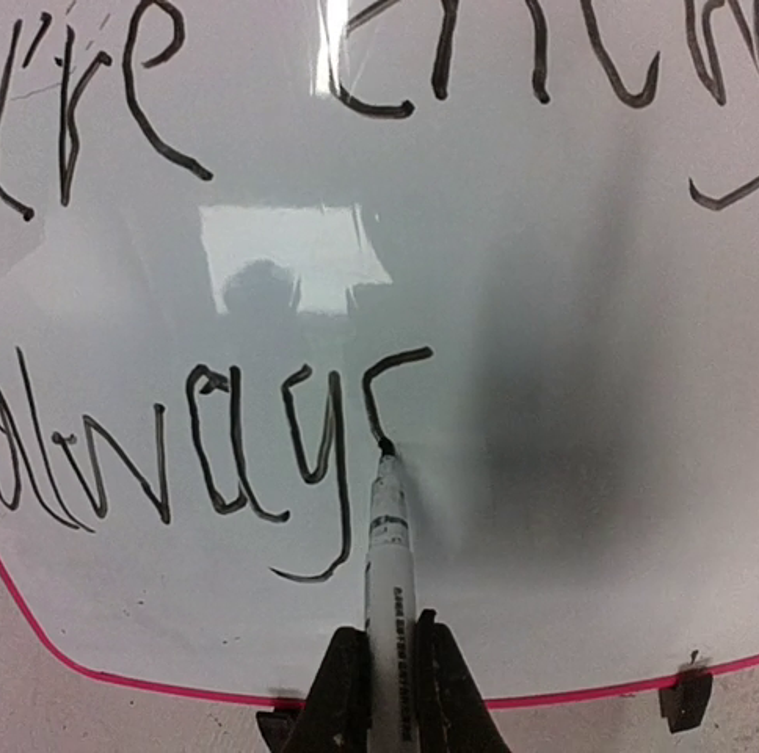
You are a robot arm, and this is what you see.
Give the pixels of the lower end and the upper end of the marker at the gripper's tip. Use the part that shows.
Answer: <394, 752> and <386, 438>
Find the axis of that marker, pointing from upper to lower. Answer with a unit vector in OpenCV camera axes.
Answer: x=0.00, y=0.45, z=-0.89
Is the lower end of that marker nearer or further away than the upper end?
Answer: nearer
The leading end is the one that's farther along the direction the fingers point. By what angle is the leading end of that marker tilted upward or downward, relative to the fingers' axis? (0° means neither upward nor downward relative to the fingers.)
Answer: upward by 1 degree
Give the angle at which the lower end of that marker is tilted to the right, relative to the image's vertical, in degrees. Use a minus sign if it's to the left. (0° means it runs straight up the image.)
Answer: 1
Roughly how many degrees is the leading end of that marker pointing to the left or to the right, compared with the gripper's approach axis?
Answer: to the left by 1 degree
